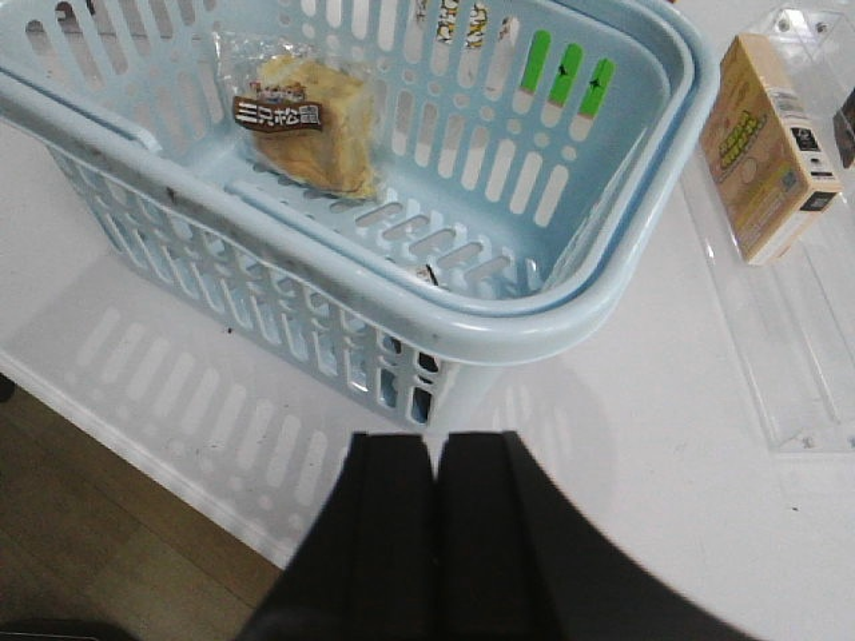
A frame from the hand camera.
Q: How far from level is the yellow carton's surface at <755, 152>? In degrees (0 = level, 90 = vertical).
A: 90 deg
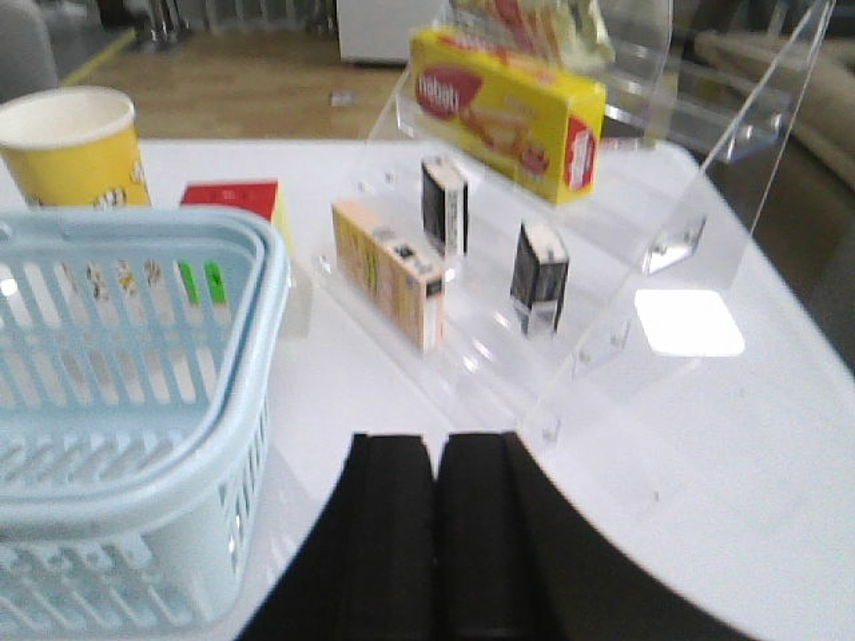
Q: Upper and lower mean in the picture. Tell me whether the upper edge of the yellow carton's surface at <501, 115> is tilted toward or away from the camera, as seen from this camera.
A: toward
